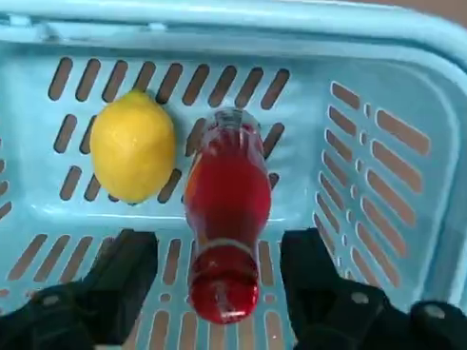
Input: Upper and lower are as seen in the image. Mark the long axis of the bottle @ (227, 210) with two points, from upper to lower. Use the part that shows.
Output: (230, 108) and (223, 324)
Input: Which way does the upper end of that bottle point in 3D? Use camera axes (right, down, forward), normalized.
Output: [0.00, -0.56, 0.83]
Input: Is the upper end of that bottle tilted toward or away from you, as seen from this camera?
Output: Away
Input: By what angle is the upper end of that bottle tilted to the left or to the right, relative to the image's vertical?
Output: 2° right
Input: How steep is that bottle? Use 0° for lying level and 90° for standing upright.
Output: 82°
